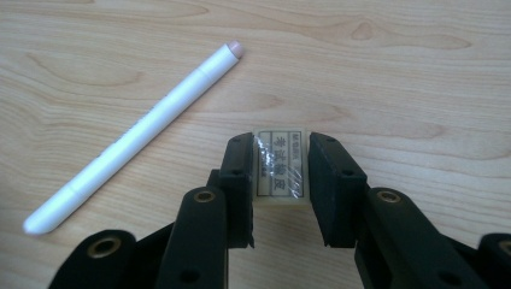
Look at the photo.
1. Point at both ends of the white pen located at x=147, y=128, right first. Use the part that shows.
x=241, y=45 and x=28, y=233
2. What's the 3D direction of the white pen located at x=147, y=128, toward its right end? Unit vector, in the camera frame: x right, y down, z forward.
x=0.69, y=-0.69, z=0.19
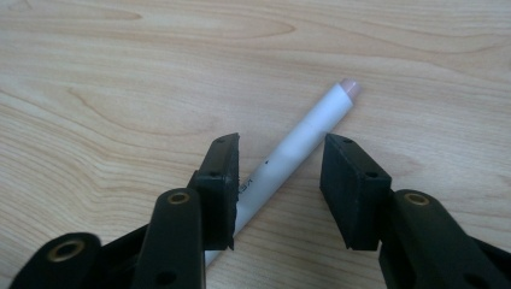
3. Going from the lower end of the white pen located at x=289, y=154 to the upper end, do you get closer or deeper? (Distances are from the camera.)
Deeper
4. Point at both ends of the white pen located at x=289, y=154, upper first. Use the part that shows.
x=354, y=81 and x=226, y=225
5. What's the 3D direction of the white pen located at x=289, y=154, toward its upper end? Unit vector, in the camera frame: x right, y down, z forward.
x=0.67, y=-0.74, z=0.10
